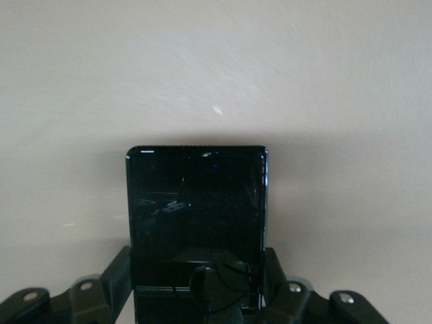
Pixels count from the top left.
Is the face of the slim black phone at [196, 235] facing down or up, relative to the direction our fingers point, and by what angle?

Up by 1 degree

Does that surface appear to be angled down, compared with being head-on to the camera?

Yes

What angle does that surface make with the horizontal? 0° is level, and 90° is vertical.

3 degrees

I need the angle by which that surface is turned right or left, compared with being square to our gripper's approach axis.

Left by 1 degree

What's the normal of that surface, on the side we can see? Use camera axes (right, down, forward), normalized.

[-0.01, 0.10, -1.00]

